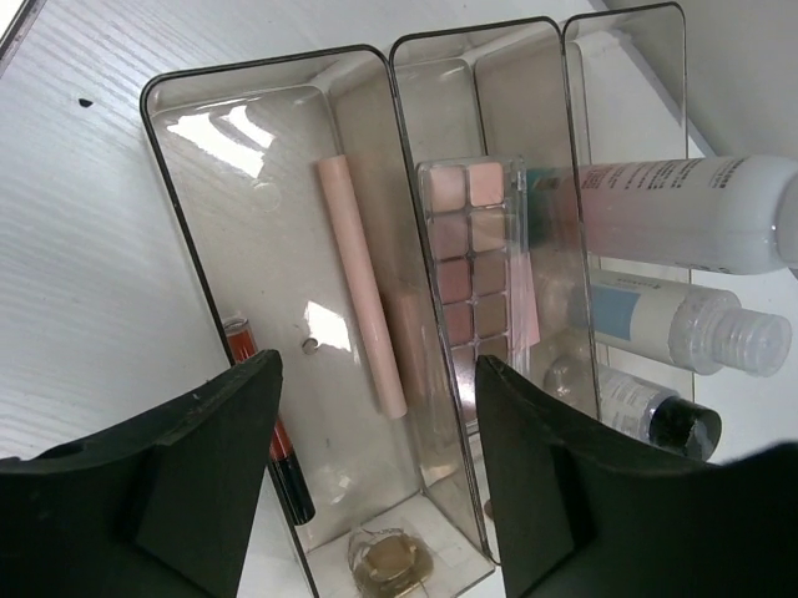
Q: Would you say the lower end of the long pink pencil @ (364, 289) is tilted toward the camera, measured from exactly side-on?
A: No.
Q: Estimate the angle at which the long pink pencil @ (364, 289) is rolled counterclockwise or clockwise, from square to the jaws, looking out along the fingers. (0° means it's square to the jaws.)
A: Counterclockwise by 15°.
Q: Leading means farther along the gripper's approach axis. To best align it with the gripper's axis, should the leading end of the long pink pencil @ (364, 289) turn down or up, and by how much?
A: Turn it down by 59°.
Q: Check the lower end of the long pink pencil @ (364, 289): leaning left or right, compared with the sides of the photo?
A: Right.
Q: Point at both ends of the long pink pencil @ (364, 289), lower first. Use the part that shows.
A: (397, 418) and (329, 157)
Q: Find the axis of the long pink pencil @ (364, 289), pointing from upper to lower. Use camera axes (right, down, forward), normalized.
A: x=0.22, y=0.92, z=0.32
